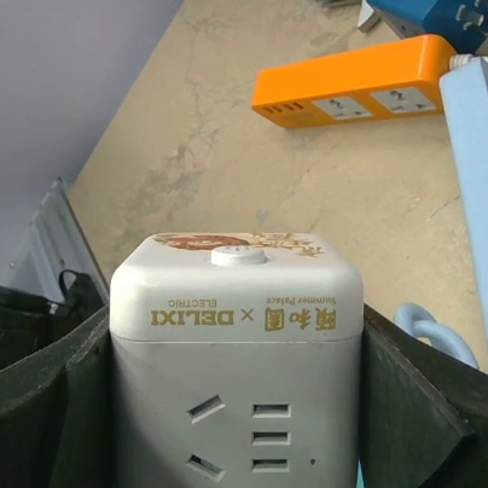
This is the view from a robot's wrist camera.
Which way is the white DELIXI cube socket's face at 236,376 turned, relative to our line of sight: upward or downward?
down
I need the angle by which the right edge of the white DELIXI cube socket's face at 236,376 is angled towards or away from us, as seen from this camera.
0°
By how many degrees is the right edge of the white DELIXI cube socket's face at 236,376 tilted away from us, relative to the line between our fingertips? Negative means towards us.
1
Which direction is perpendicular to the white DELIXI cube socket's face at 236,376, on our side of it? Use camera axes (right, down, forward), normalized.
(0.02, 0.10, -0.99)
